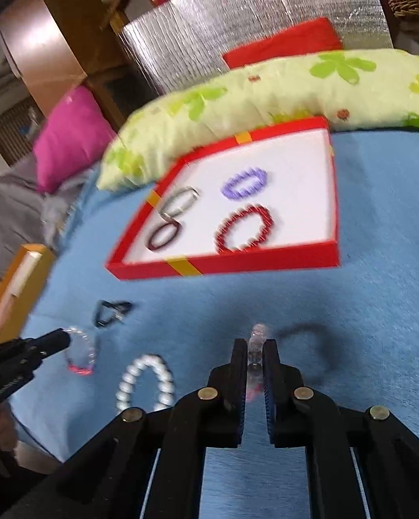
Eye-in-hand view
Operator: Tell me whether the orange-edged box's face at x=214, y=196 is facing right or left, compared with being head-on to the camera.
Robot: Left
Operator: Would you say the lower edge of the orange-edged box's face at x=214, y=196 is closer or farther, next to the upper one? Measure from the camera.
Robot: Closer
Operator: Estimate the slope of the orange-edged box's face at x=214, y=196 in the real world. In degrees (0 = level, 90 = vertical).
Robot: 2 degrees
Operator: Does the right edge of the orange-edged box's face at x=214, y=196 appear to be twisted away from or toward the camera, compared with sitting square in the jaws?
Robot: Toward
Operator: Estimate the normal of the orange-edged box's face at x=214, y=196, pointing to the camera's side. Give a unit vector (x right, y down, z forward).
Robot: (-0.47, -0.61, -0.64)
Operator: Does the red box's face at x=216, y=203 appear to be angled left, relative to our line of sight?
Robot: Yes
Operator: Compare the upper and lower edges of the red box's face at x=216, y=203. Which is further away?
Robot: Upper
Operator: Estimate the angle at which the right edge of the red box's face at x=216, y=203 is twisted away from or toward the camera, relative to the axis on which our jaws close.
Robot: 21 degrees toward
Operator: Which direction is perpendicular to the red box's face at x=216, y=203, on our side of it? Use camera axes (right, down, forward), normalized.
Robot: (-0.47, -0.61, -0.64)
